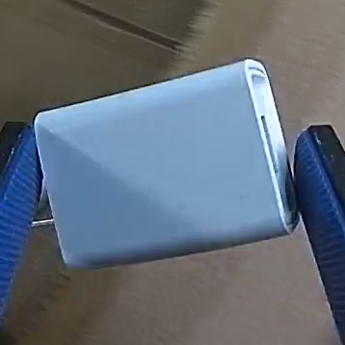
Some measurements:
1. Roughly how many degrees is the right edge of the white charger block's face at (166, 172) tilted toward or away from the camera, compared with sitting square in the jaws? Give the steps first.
Normal (right, down, forward): x=-0.19, y=0.04, z=-0.98
Line between the fingertips: x=1.00, y=0.00, z=0.01
Result: 12 degrees toward
